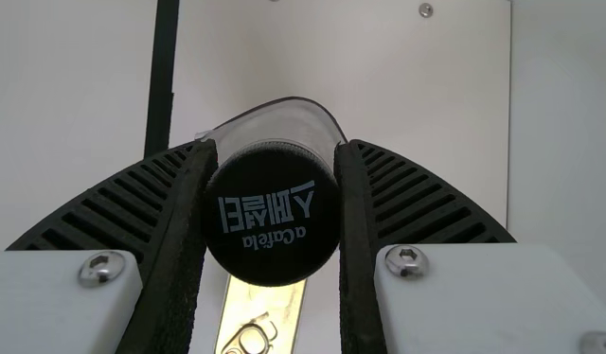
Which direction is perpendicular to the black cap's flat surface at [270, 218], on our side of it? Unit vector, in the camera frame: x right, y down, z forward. (0.02, 0.24, -0.97)
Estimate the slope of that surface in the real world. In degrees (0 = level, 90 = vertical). 12°
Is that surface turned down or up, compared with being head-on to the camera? down
